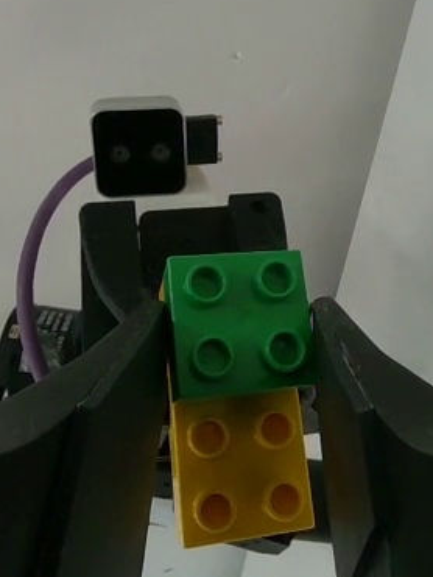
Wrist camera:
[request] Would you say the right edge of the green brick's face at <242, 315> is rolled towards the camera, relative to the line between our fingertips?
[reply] No
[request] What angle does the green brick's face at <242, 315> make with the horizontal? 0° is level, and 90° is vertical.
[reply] 88 degrees
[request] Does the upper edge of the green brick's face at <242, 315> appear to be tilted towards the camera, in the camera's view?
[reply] No
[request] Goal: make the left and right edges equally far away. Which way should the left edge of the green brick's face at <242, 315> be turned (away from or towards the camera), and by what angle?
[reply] Turn it away from the camera by 8 degrees
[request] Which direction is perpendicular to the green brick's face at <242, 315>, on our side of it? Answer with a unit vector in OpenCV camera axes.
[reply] x=0.09, y=-0.26, z=-0.96
